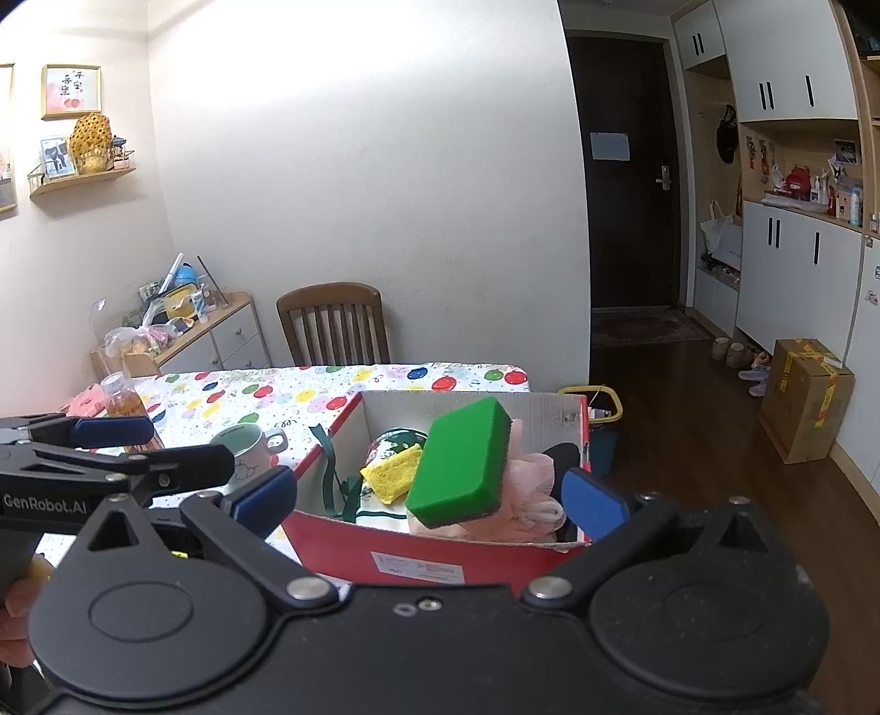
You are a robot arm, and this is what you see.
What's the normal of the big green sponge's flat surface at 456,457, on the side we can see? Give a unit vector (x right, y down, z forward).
(-0.55, -0.74, -0.39)
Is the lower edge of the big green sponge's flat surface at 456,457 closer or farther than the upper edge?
closer
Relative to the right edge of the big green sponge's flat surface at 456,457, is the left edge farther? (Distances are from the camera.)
yep
